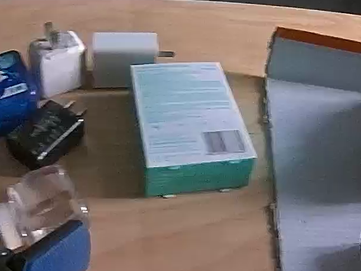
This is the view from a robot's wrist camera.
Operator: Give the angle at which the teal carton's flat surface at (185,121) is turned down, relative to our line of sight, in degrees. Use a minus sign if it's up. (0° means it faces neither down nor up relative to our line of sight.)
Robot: -44
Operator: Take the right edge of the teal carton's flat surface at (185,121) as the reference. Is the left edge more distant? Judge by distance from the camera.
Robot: No
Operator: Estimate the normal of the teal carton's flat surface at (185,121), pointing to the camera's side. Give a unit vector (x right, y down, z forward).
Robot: [0.09, -0.67, -0.73]
